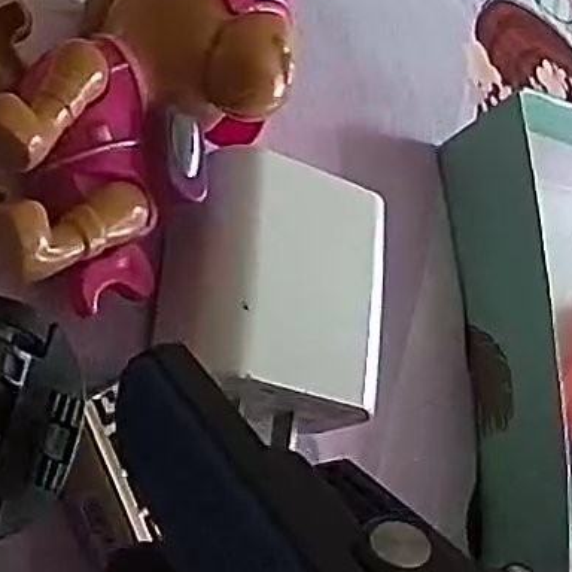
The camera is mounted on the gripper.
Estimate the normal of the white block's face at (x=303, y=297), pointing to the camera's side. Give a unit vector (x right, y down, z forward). [0.64, -0.24, -0.73]
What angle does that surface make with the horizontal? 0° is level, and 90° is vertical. 6°
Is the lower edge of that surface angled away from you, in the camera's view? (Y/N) N
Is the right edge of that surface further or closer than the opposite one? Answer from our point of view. further
